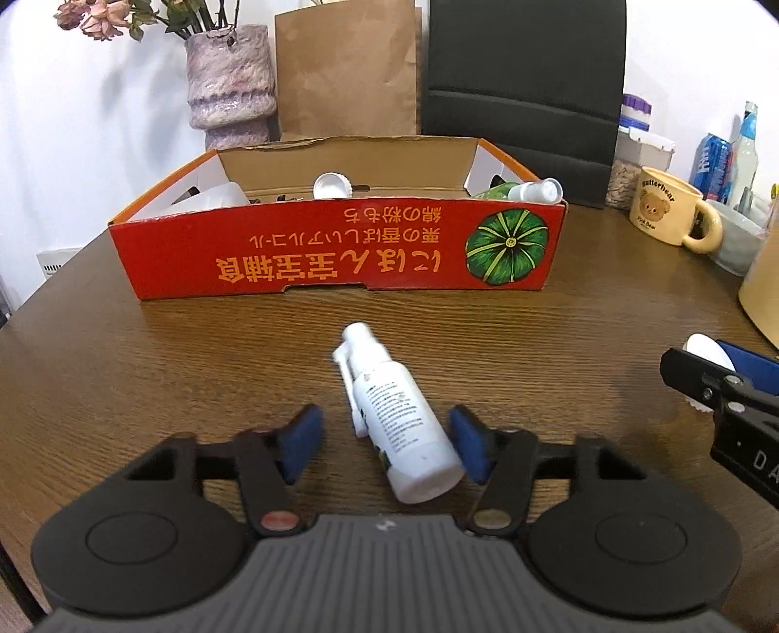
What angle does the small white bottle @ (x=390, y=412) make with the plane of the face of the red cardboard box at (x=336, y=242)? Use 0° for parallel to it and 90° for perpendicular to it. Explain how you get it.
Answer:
Ends: lower (x=440, y=494); upper (x=342, y=329)
Axis, upper to lower (right, down, forward): (0.40, 0.50, -0.77)
Other normal: (0.04, 0.67, -0.74)
Result: 67°.
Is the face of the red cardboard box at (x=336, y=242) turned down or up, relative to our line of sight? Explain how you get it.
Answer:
Normal (right, down, forward): (0.04, 0.67, -0.74)
Result: Down.
